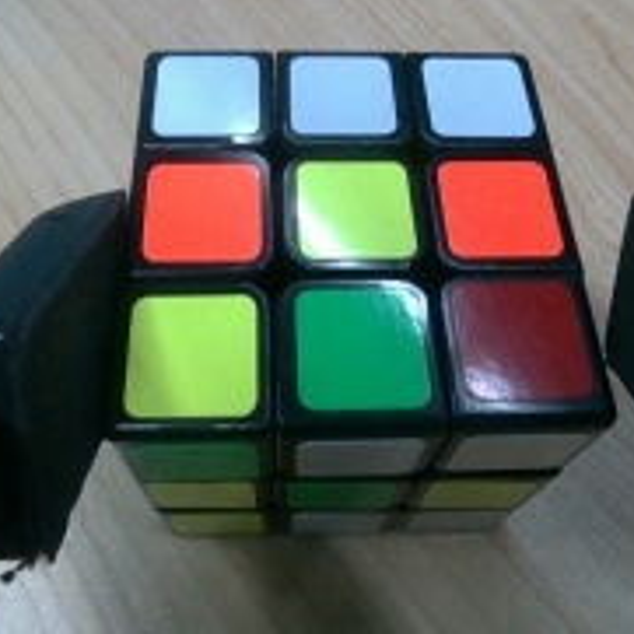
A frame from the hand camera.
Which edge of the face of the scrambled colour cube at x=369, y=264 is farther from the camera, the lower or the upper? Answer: The upper edge
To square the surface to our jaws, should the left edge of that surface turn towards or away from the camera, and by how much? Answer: Turn it towards the camera by 2 degrees
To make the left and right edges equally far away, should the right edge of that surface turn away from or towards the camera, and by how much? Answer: Turn it towards the camera by 4 degrees
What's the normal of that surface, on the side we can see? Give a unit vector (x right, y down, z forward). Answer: (0.00, -0.39, -0.92)
